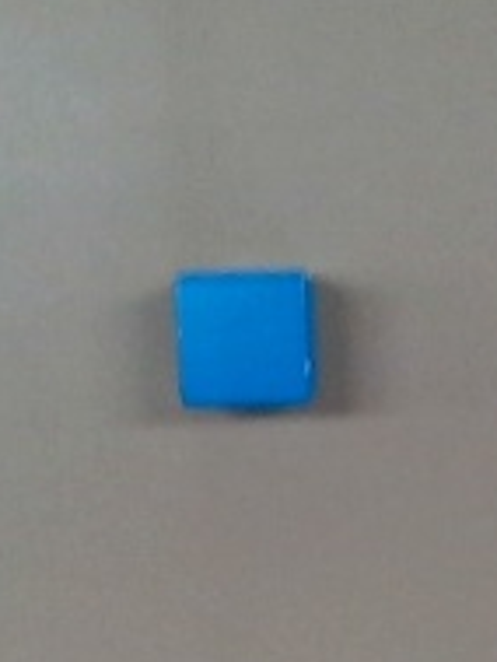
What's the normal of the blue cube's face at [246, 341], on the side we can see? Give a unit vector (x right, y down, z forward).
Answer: [-0.08, 0.04, -1.00]
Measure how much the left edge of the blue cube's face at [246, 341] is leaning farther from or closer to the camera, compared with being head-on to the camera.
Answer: 5 degrees farther from the camera.
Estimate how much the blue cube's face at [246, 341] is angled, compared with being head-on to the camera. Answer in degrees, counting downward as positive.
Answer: 3
